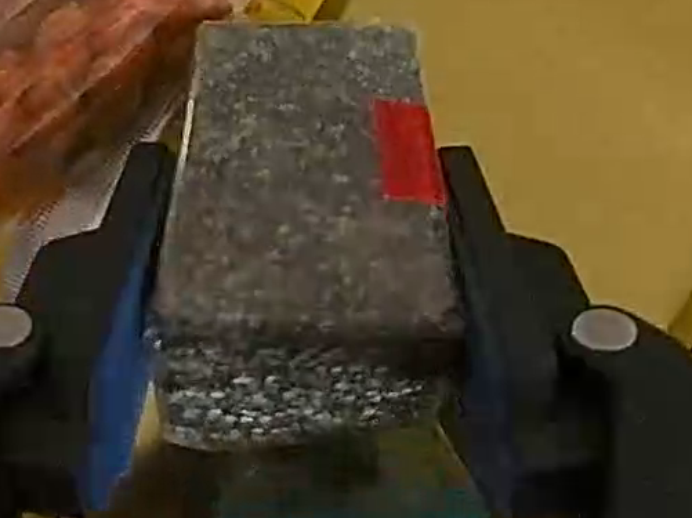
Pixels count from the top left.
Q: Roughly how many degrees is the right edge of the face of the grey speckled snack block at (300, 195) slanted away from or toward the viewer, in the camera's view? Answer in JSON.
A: {"direction": "away", "degrees": 1}
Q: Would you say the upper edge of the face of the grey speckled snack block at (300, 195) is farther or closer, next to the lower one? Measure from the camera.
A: farther
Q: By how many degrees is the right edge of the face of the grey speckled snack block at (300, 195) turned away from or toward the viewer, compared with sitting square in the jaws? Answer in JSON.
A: {"direction": "none", "degrees": 0}
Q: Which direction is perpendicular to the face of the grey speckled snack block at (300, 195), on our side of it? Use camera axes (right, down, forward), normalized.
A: [0.05, -0.43, -0.90]
